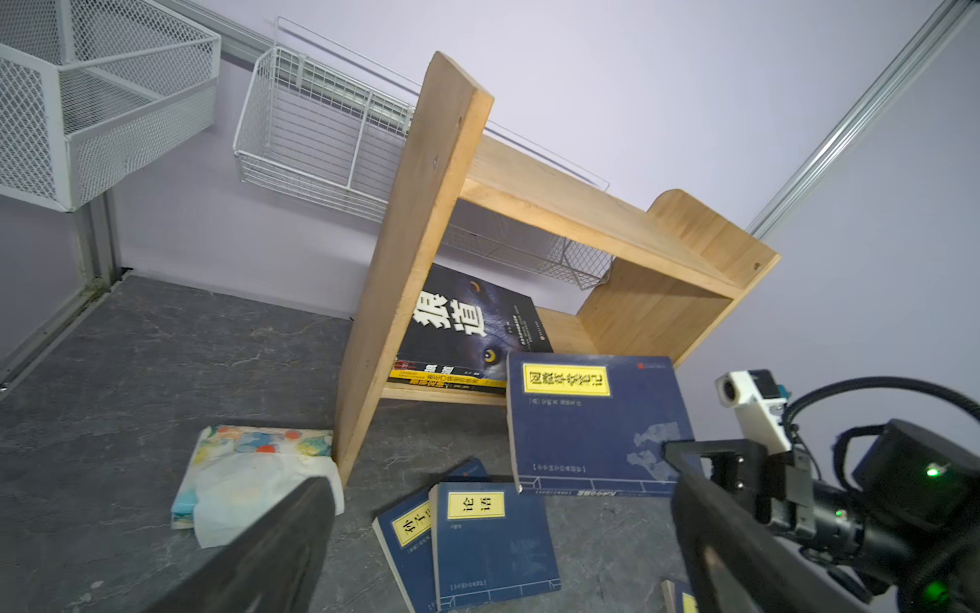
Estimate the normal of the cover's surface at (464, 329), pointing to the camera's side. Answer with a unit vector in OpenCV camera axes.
x=0.49, y=-0.64, z=-0.59
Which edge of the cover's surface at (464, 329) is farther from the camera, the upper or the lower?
the upper edge
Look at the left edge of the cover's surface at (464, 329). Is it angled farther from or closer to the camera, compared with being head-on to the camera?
closer to the camera
